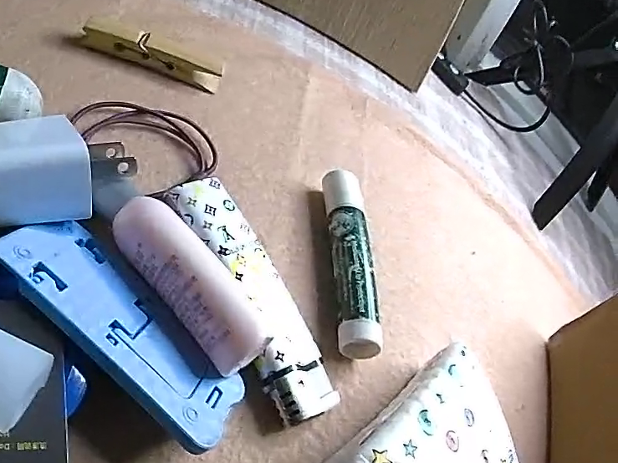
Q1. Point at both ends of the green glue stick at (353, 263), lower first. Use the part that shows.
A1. (361, 359) and (335, 169)

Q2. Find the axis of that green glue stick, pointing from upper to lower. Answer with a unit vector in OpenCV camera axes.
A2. x=0.07, y=0.79, z=-0.61

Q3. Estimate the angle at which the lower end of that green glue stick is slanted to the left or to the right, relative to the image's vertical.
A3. Right by 8°.

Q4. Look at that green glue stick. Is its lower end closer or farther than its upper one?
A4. Closer.

